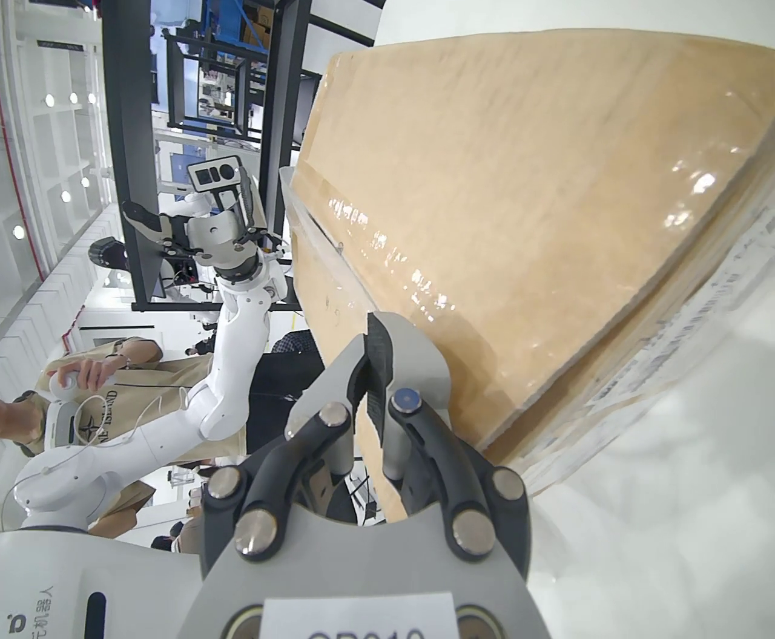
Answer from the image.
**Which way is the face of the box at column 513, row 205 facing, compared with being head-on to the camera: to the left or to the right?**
to the left

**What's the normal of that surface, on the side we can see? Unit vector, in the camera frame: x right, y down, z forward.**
x=-0.81, y=-0.07, z=-0.58

